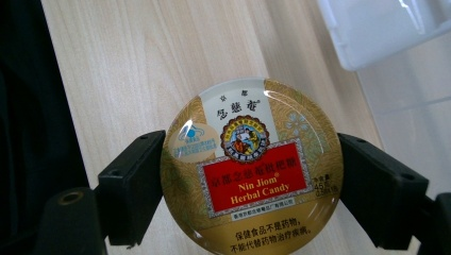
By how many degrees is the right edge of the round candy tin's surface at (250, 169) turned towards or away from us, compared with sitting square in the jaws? 0°
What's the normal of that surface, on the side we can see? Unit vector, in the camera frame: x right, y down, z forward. [0.01, -0.04, -1.00]
